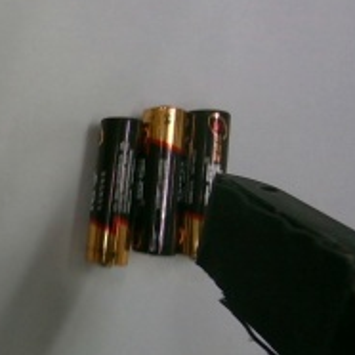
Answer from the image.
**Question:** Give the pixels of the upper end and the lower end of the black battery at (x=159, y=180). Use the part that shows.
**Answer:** (x=165, y=105) and (x=153, y=254)

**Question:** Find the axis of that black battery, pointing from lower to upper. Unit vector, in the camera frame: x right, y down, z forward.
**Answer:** [0.07, -1.00, 0.05]

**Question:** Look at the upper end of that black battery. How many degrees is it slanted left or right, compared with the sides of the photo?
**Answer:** Right by 5°.

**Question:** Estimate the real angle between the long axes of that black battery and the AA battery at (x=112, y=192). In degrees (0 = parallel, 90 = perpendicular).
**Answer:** 2°.

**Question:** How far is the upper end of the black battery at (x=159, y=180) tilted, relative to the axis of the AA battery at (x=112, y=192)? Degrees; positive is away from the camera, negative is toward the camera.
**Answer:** 2

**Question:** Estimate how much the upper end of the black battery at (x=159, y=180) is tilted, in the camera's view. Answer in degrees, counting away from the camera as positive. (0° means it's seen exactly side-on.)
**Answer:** 2

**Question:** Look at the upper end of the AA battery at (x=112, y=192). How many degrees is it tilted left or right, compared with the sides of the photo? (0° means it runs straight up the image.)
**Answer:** Right by 4°.

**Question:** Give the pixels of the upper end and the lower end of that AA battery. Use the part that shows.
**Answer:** (x=117, y=118) and (x=107, y=266)

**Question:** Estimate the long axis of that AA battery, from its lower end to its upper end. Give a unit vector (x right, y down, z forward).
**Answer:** [0.06, -1.00, 0.01]

